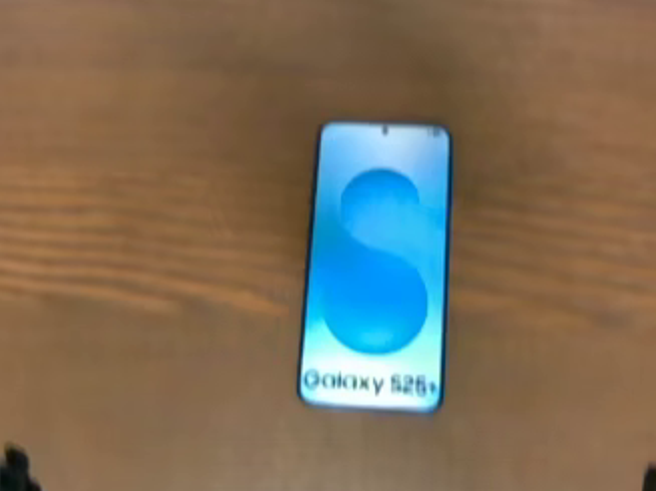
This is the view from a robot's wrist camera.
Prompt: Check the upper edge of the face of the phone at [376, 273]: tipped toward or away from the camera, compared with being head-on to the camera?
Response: Away from the camera.

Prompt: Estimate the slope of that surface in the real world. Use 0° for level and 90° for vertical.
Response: 1 deg.

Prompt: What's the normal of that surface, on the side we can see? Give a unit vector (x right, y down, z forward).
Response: [-0.07, -0.24, -0.97]

